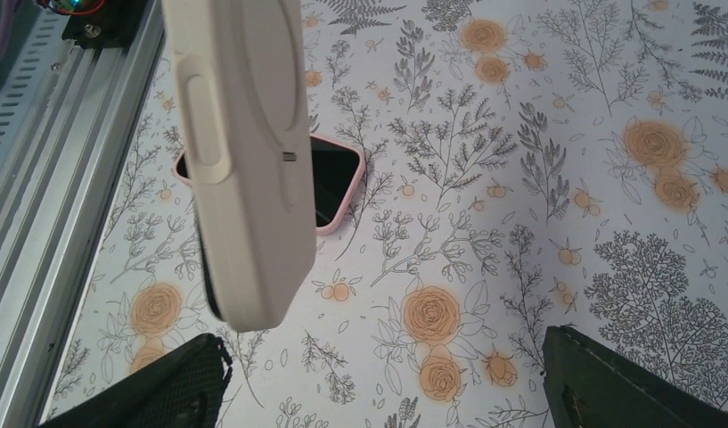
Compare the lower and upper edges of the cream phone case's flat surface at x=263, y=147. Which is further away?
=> the upper edge
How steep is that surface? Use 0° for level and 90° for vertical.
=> 89°
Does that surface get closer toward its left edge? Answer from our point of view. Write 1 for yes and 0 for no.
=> 1
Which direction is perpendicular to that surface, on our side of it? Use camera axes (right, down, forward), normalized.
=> x=0.99, y=-0.08, z=-0.12
